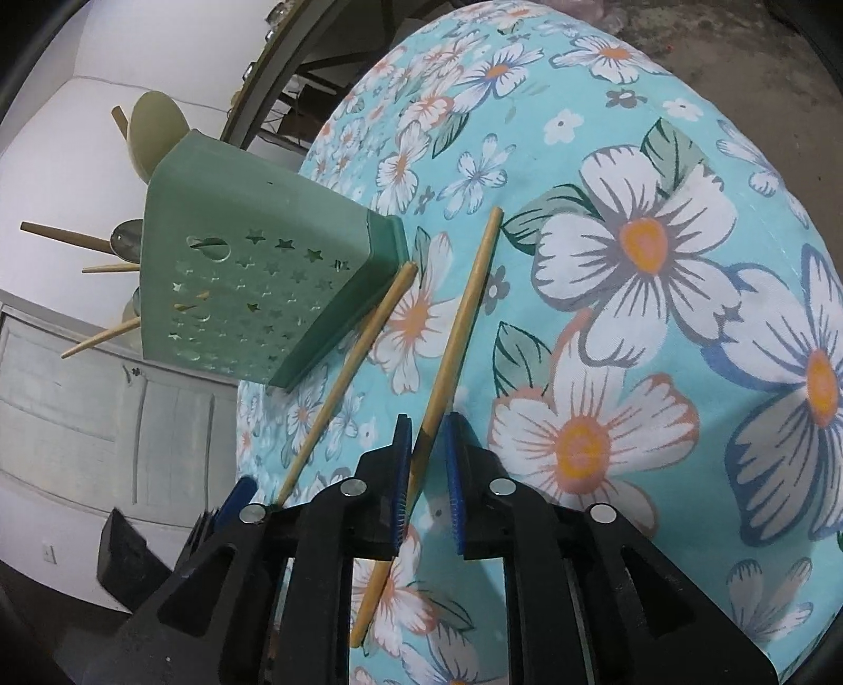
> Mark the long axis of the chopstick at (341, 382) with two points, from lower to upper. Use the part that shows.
(278, 505) and (412, 262)
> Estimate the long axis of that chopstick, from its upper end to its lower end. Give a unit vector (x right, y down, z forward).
[-0.53, 0.80, 0.30]
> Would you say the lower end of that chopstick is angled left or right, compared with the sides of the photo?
left
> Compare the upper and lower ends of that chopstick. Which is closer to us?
upper
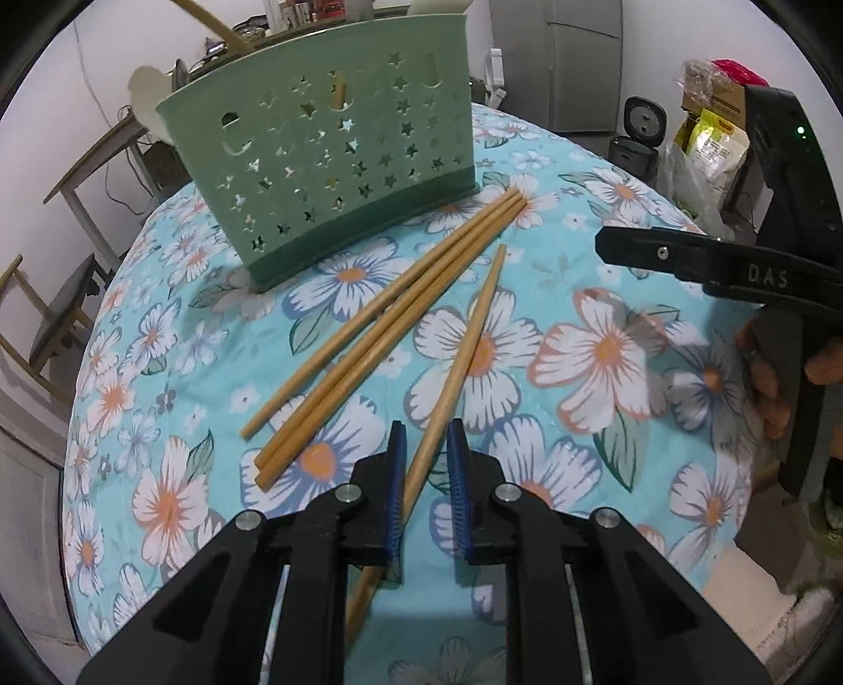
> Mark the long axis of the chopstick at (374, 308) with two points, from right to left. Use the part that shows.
(517, 190) and (242, 437)
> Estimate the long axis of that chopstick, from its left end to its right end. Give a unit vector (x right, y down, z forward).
[0.65, -0.66, 0.38]
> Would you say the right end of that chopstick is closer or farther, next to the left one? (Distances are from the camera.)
farther
